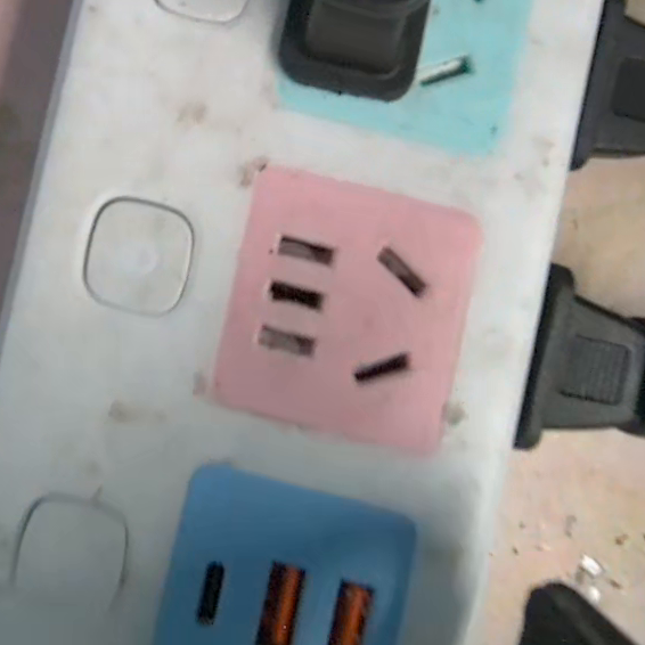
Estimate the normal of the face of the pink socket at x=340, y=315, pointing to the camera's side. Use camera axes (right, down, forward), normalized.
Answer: x=0.13, y=0.15, z=-0.98
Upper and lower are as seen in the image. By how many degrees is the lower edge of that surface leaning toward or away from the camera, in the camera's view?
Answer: away by 8°
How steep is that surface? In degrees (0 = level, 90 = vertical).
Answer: 1°
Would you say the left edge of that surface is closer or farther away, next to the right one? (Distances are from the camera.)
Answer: closer
